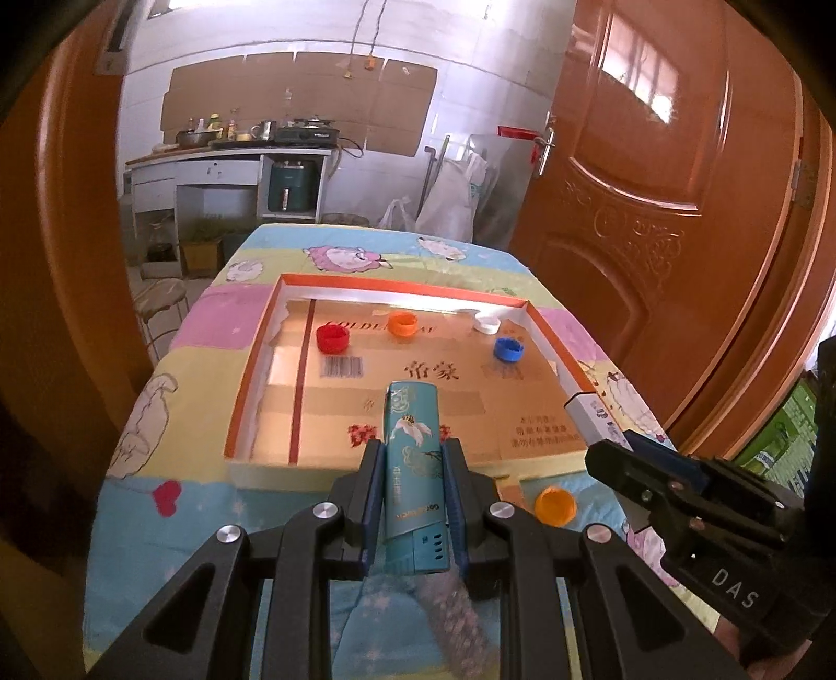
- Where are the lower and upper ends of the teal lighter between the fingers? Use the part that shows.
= <420, 574> and <409, 380>
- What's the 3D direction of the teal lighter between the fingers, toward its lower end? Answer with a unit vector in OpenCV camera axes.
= x=0.06, y=0.72, z=-0.69
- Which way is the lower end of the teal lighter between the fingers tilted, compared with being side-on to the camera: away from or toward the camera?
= Toward.
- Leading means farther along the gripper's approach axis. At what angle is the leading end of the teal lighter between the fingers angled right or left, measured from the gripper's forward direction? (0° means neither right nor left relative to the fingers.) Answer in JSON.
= {"direction": "left", "degrees": 3}
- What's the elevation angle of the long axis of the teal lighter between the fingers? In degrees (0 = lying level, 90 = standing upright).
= 10°.
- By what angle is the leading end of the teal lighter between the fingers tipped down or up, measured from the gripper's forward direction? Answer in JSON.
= {"direction": "up", "degrees": 36}
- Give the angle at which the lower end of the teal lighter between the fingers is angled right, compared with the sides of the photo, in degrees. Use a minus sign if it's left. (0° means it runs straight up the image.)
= 3
